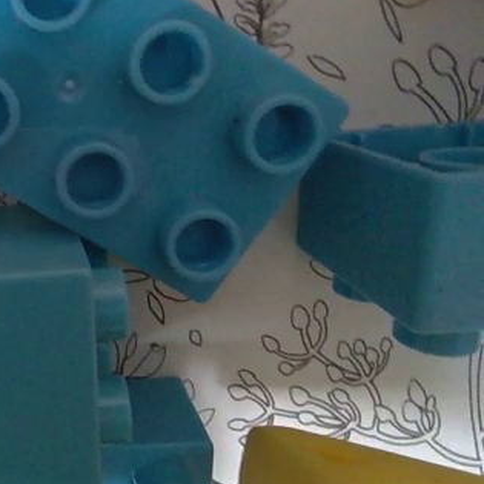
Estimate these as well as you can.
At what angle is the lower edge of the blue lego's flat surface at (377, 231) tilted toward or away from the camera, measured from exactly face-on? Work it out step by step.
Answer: Normal (right, down, forward): [-0.93, 0.06, -0.35]
Result: 7 deg away from the camera
